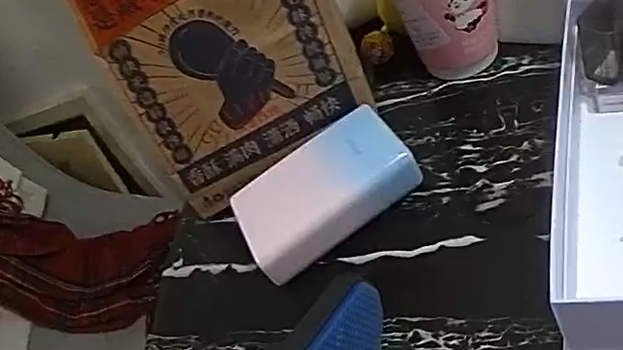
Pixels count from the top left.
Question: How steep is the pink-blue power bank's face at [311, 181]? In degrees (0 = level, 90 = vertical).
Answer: 2 degrees

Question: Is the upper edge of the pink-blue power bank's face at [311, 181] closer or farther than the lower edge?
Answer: farther

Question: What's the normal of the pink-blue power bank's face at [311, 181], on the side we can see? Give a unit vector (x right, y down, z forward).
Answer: (-0.42, -0.60, -0.67)

